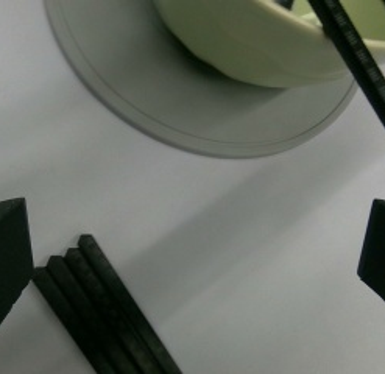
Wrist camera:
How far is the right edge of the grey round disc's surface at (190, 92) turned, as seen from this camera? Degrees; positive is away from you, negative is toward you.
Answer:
18
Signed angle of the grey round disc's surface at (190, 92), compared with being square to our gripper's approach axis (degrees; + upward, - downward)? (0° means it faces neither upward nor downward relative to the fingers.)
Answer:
27
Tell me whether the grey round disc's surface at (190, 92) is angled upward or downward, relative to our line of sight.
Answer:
Upward.
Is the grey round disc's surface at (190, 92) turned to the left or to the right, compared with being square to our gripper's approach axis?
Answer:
To the right.
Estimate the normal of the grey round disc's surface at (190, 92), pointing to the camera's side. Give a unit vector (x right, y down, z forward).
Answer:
x=0.29, y=-0.17, z=-0.94
